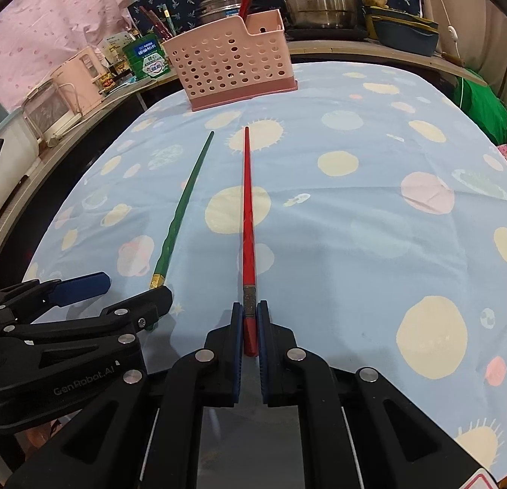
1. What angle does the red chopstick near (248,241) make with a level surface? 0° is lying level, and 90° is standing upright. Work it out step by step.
Ends: lower (250,356); upper (246,126)
Axis, upper to lower (right, down, forward): [0.03, 0.81, -0.59]
Up: [-0.25, -0.56, -0.79]
Result: 1°
